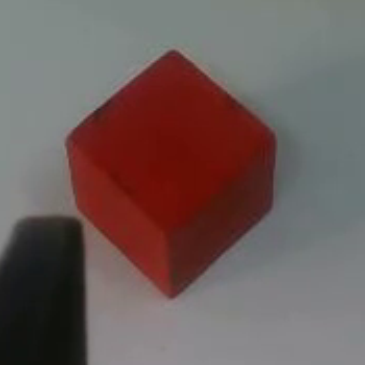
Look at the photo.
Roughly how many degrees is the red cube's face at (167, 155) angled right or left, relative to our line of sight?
left by 2 deg

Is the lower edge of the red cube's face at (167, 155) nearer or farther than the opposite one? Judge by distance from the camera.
nearer

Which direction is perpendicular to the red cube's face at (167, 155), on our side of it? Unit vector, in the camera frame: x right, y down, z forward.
[-0.02, -0.50, -0.87]

